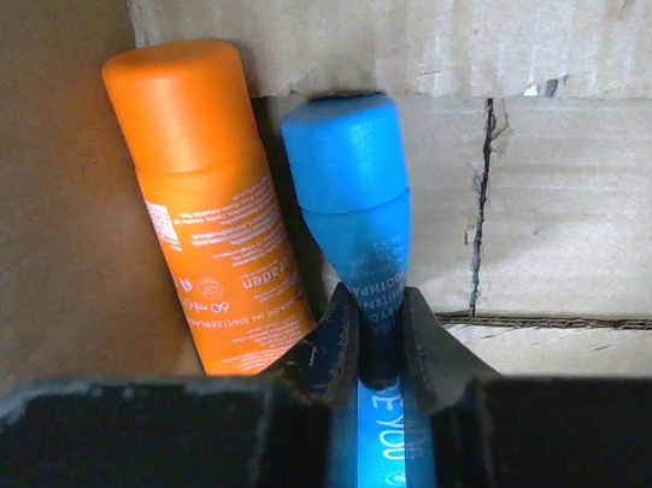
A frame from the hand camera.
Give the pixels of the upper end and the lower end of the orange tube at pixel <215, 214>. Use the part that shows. <161, 44> and <265, 369>
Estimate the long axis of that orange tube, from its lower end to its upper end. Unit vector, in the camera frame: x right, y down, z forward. x=-0.18, y=-0.87, z=-0.45
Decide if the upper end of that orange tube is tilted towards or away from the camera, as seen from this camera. towards
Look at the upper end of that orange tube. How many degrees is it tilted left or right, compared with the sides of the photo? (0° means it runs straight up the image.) left by 18°
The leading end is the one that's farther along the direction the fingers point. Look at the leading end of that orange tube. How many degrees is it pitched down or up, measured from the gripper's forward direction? up by 68°
